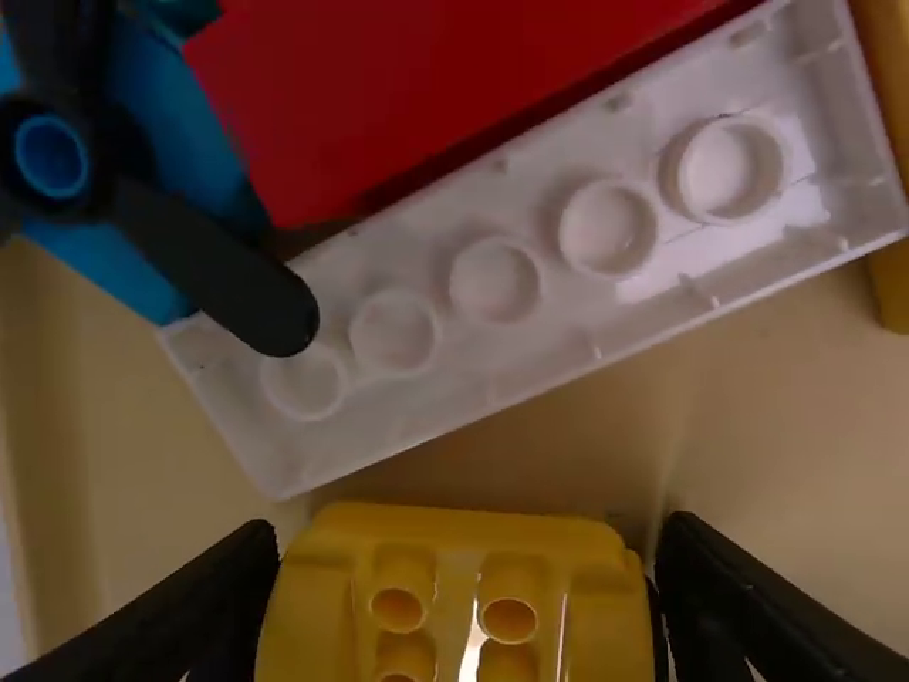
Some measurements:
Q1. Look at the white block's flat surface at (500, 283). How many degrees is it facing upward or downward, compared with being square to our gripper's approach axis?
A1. Upward by 6°

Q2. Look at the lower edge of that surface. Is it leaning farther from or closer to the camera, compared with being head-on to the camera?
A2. Farther from the camera

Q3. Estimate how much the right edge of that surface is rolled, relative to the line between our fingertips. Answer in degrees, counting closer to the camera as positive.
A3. 5

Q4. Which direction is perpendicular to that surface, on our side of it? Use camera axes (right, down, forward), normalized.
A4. [-0.12, 0.33, -0.94]

